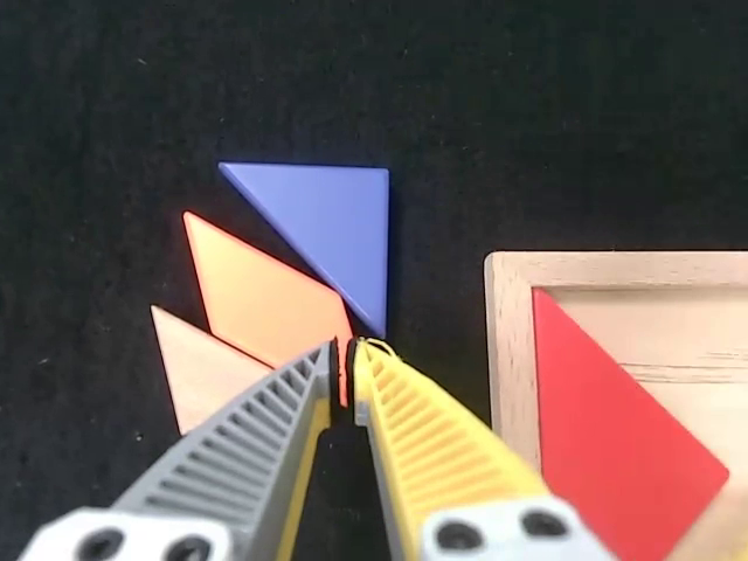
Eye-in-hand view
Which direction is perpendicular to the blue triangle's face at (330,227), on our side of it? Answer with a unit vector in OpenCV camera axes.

x=0.03, y=-0.16, z=-0.99

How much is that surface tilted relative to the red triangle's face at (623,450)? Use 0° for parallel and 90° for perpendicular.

4°.

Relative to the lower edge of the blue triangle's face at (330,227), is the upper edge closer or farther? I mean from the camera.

Farther.

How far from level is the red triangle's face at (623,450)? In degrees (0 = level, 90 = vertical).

2°.

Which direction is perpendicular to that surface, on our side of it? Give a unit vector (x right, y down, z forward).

x=0.06, y=-0.21, z=-0.97

